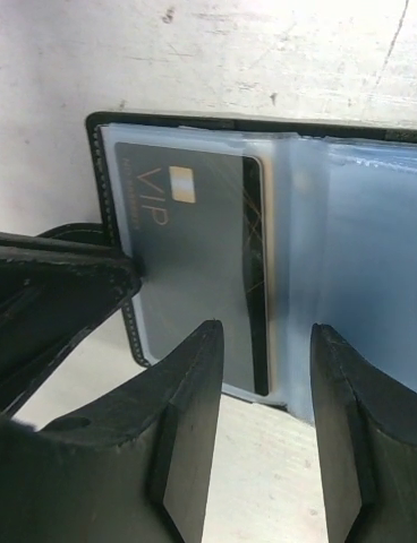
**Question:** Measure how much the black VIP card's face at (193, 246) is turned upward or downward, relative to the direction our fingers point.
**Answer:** Up by 22°

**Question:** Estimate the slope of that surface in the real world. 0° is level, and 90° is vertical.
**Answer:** 0°

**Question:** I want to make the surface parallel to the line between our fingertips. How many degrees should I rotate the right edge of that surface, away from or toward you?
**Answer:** Turn it away from me by 27°

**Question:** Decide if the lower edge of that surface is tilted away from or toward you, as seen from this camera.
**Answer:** Away

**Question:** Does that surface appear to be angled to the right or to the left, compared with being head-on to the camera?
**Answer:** Left

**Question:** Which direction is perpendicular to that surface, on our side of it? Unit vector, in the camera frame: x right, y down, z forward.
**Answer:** x=-0.54, y=0.42, z=-0.72

